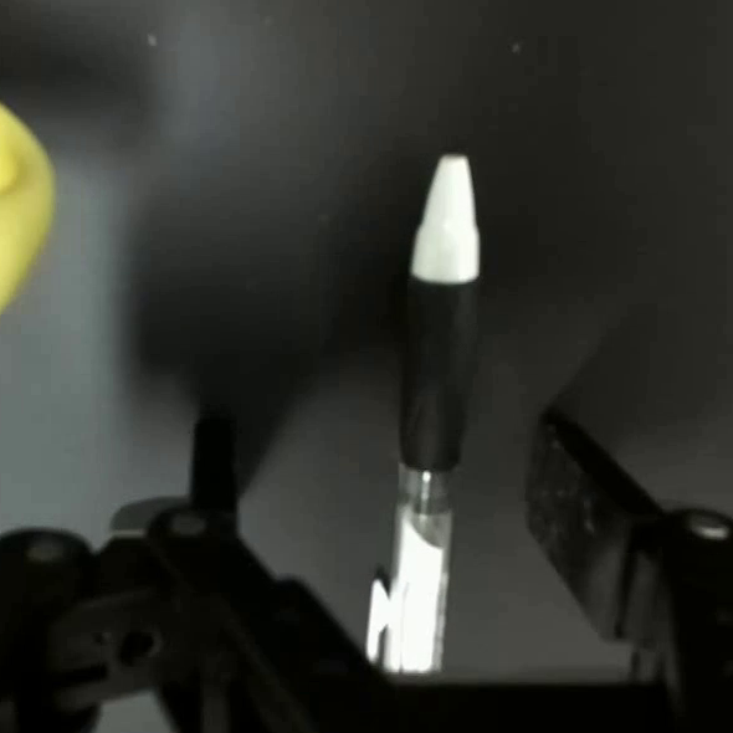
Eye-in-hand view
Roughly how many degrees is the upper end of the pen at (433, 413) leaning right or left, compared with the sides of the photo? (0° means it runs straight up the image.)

6 degrees right

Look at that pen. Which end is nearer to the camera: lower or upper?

Upper

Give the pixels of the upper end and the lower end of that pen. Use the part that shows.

(459, 155) and (408, 674)

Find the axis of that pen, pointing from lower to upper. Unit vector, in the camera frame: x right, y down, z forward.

[0.05, -0.89, -0.45]

